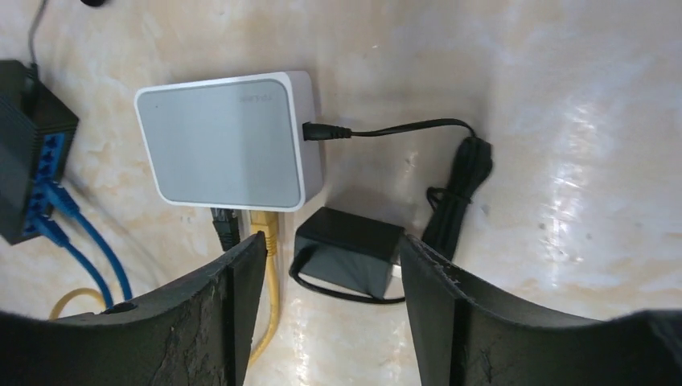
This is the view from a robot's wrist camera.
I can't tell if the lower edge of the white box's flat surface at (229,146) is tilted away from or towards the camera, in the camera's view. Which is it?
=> away
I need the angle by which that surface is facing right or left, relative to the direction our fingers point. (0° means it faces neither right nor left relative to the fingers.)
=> 24 degrees left
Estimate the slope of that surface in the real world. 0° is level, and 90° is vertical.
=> 0 degrees
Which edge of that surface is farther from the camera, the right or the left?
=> left
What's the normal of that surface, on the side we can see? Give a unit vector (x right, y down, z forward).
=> [-0.35, 0.33, -0.88]
